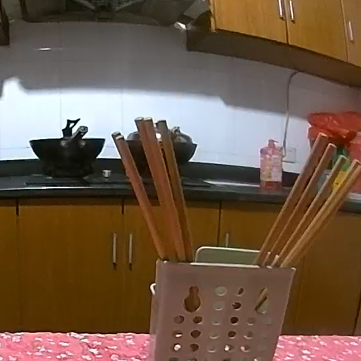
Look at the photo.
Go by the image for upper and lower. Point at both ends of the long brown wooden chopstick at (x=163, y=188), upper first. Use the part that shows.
(x=142, y=117) and (x=181, y=260)

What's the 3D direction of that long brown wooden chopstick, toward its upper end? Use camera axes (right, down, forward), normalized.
(-0.21, -0.89, -0.40)

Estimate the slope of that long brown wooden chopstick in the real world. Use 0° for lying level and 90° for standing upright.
63 degrees

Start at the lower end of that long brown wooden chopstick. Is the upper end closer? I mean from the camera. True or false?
true

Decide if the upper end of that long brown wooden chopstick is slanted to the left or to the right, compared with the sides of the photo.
left

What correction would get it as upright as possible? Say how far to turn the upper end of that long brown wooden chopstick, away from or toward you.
turn it away from me by 22 degrees

